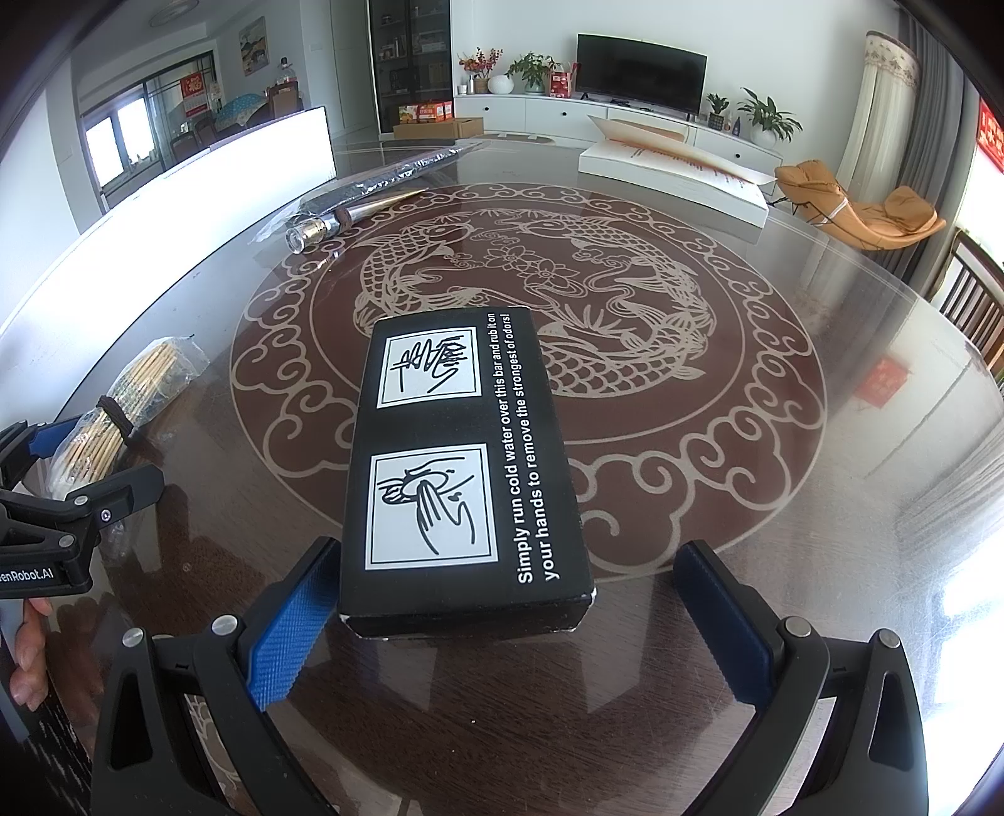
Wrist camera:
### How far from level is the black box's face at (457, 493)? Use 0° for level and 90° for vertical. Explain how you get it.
Normal (right, down, forward): (-0.03, -0.62, -0.79)
Up: (-0.01, -0.63, -0.78)
Result: 1°

